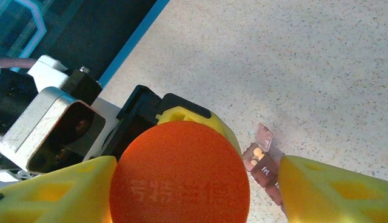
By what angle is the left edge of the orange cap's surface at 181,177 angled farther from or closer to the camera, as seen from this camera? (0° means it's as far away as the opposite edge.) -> 7° farther from the camera
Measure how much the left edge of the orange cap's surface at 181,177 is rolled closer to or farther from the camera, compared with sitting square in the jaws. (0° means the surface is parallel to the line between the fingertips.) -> 3° farther from the camera
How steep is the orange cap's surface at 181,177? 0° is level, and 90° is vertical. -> 32°
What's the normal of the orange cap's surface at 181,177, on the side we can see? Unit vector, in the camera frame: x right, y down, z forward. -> (-0.07, -0.27, -0.96)
